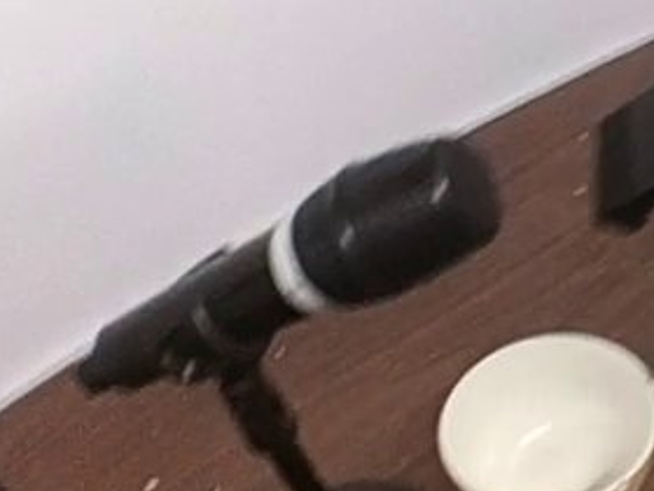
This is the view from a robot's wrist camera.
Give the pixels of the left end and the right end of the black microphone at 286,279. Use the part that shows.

82,387 and 492,178

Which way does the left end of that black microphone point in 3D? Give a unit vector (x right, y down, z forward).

x=-0.69, y=0.34, z=0.63

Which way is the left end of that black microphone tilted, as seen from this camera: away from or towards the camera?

Away.

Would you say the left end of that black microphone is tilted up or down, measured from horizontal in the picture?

Down.

